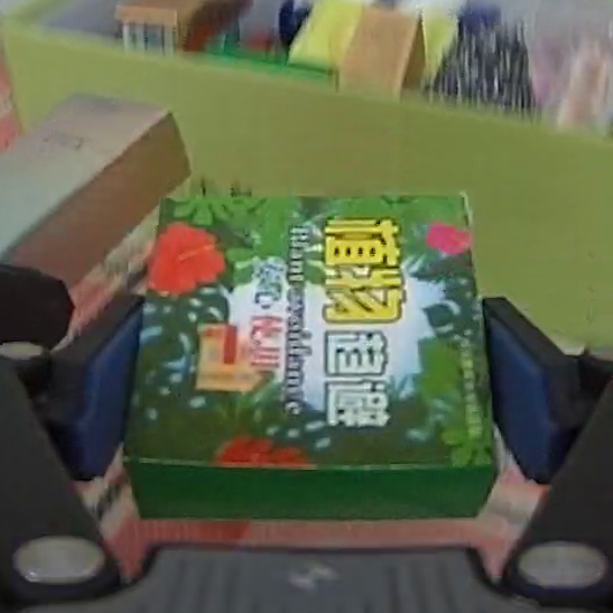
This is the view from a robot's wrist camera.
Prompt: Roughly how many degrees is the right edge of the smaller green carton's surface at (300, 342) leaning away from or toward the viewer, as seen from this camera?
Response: Toward by 2 degrees.

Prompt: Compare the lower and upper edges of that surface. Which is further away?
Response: Upper.

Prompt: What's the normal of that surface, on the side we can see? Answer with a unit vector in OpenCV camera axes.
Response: x=-0.02, y=-0.54, z=-0.84

